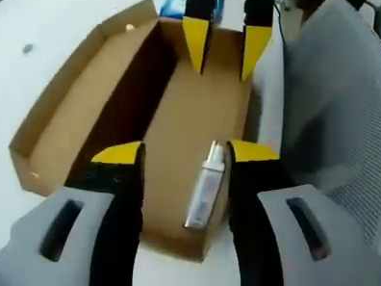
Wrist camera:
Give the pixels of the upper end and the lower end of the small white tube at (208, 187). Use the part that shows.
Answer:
(220, 142) and (194, 229)
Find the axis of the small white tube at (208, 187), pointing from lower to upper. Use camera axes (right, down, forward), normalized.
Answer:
x=0.28, y=-0.92, z=0.29
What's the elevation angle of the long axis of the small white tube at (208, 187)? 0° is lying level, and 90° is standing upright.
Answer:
1°
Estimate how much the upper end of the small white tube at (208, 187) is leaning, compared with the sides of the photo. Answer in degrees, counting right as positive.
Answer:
17
